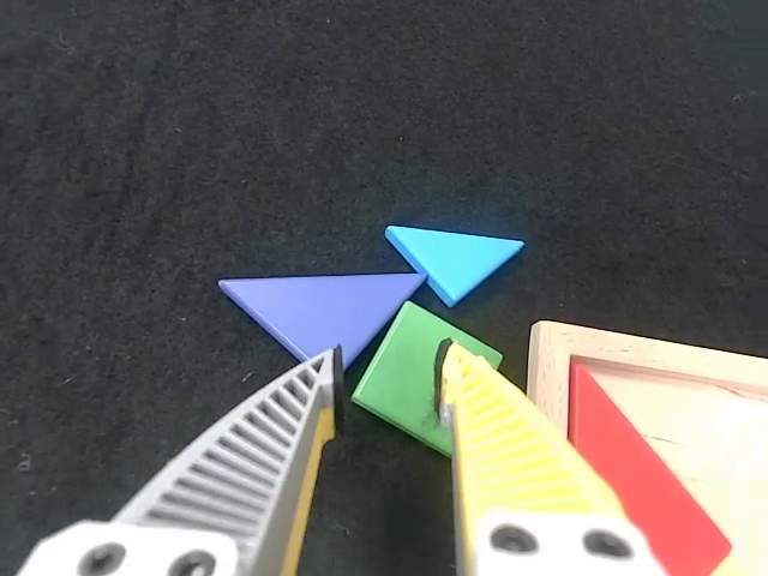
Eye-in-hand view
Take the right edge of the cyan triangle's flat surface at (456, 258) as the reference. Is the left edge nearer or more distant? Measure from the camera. Nearer.
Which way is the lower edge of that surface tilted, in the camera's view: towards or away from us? Towards.
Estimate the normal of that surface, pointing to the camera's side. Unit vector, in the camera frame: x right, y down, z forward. x=0.07, y=-0.38, z=-0.92
